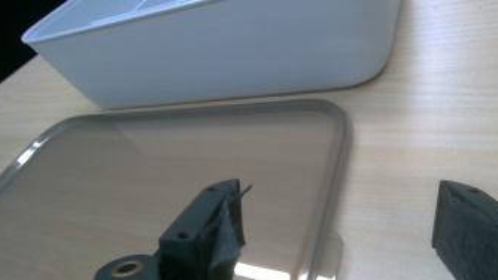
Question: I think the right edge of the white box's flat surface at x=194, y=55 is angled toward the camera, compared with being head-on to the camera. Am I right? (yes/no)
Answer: yes

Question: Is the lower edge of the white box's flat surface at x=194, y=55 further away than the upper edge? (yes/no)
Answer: yes

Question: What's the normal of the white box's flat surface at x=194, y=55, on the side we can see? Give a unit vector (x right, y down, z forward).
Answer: x=-0.31, y=0.79, z=-0.53

